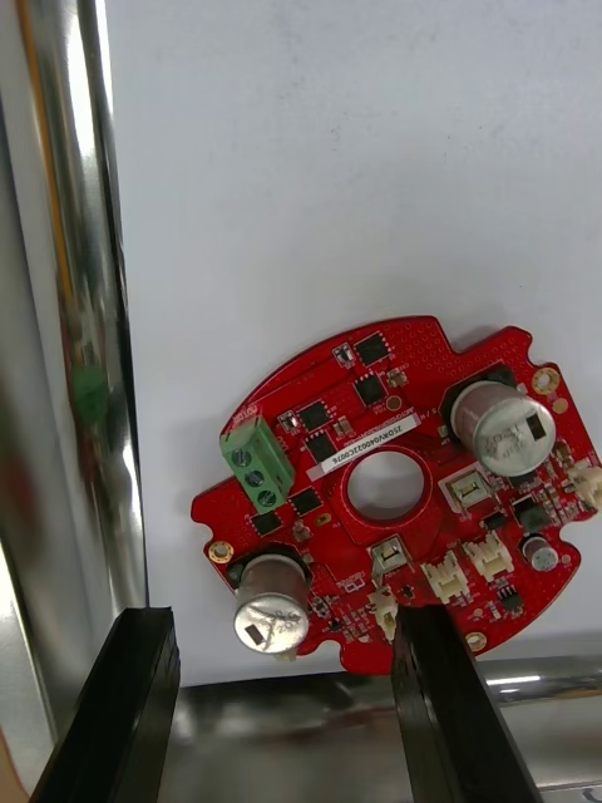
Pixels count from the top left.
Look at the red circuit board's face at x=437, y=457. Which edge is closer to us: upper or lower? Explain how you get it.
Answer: Normal (right, down, forward): x=0.02, y=0.26, z=-0.97
Result: upper
